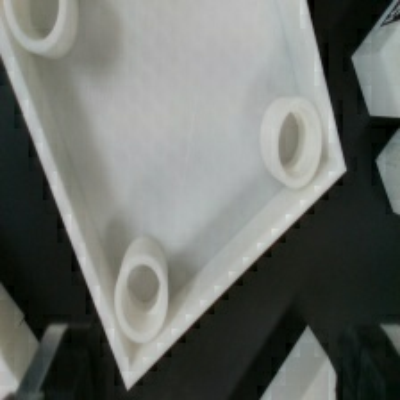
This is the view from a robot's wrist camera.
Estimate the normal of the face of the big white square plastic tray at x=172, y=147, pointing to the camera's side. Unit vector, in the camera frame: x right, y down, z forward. (0.11, 0.19, -0.98)
